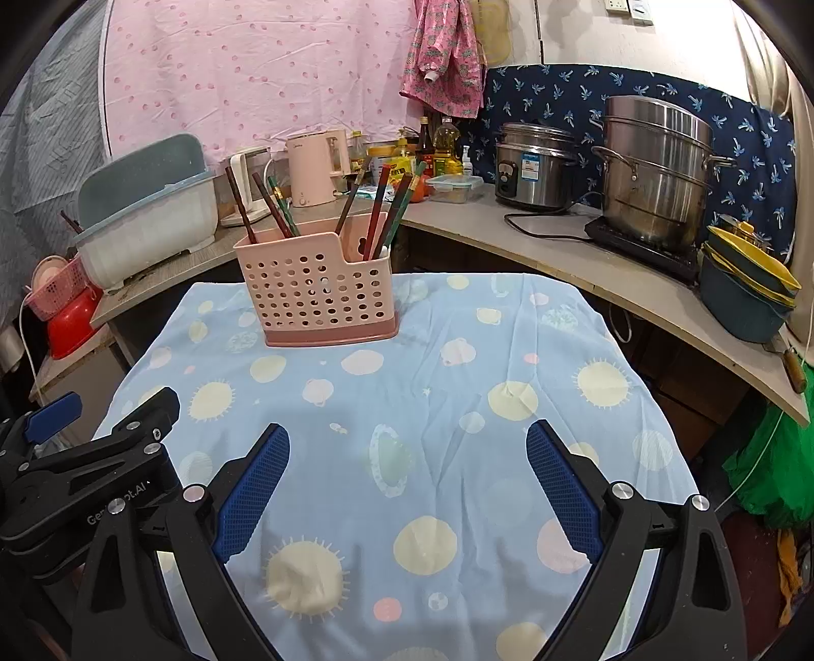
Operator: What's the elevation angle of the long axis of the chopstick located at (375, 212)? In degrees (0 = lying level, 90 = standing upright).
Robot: 62°
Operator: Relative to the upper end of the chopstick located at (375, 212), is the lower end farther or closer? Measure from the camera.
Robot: farther
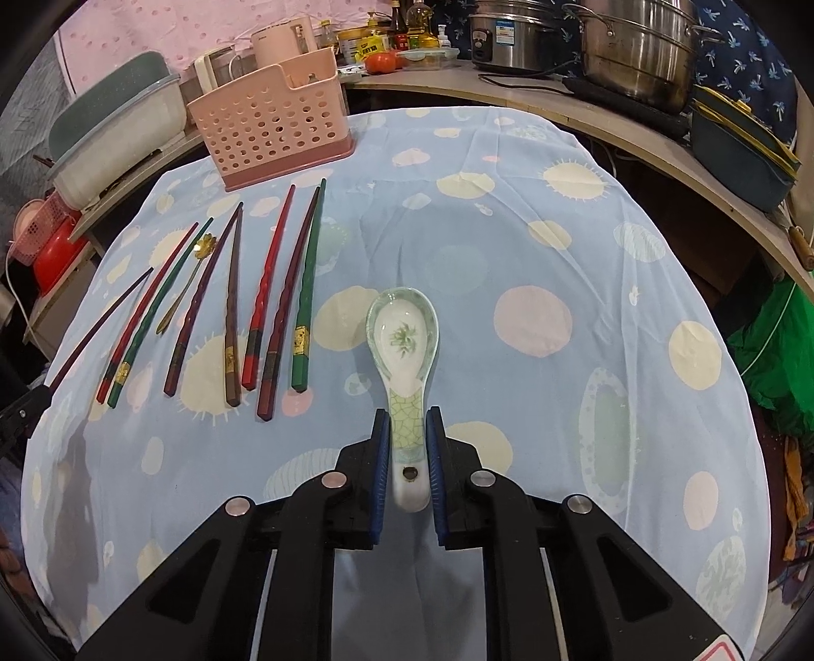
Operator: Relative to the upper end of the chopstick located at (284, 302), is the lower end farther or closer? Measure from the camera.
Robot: closer
